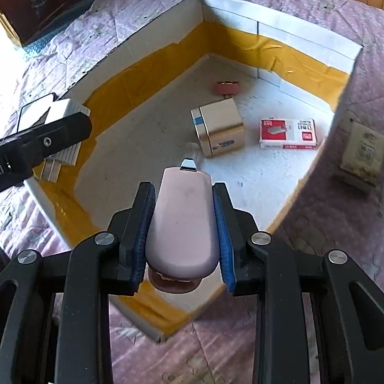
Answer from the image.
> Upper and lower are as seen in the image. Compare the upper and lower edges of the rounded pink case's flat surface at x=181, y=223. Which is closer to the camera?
lower
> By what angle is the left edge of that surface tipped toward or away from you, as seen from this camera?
toward by 4°
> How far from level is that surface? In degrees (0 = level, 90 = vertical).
31°
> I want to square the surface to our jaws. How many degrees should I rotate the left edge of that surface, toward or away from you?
turn it away from me by 3°
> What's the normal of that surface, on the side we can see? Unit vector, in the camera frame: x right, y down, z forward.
x=0.08, y=-0.74, z=-0.67
